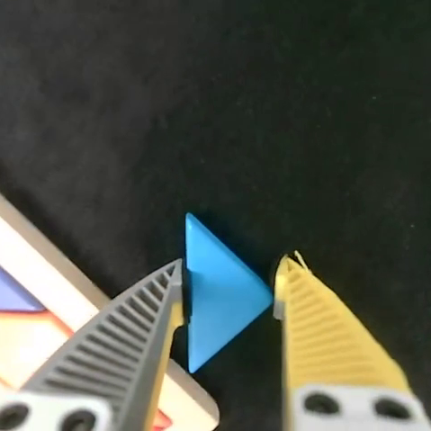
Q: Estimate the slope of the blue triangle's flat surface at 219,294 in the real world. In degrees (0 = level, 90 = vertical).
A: 4°
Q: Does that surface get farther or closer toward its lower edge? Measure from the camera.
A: farther
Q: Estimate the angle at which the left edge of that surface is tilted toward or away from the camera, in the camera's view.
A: 1° toward
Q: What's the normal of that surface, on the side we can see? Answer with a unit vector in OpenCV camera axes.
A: (0.00, 0.23, -0.97)
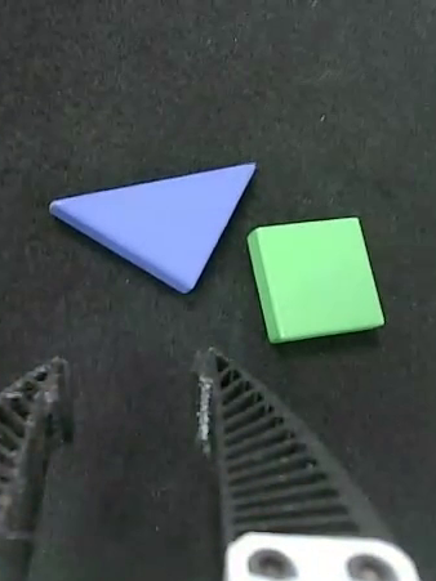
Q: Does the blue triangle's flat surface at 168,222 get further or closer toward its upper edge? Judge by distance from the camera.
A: further
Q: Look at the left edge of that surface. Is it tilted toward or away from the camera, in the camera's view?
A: toward
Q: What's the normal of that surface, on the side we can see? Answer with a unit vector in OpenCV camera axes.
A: (0.34, -0.24, -0.91)
